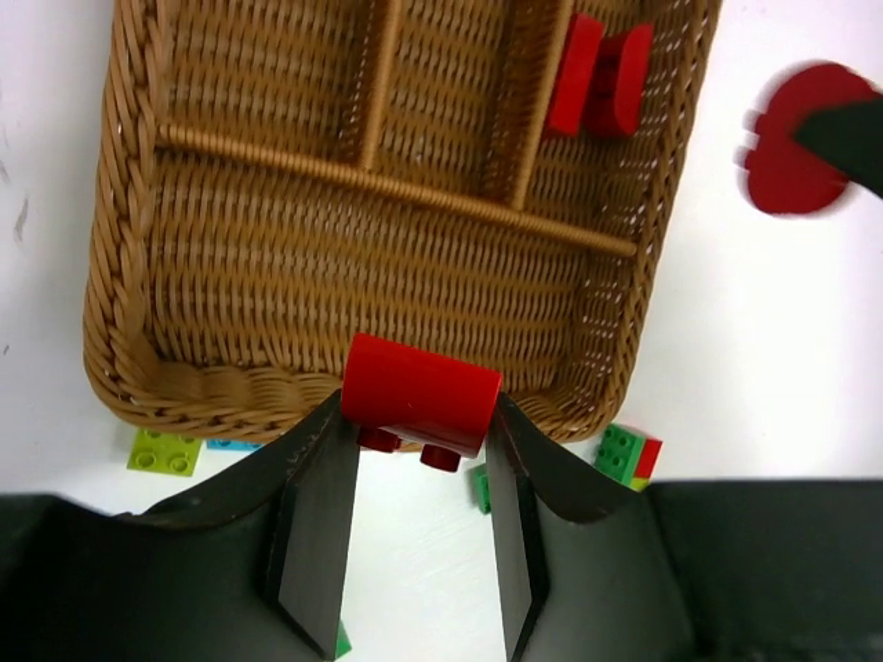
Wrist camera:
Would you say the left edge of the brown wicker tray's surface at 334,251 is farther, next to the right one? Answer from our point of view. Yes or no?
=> no
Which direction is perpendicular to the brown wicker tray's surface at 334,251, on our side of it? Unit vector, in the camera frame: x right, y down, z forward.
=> [0.41, 0.21, -0.89]
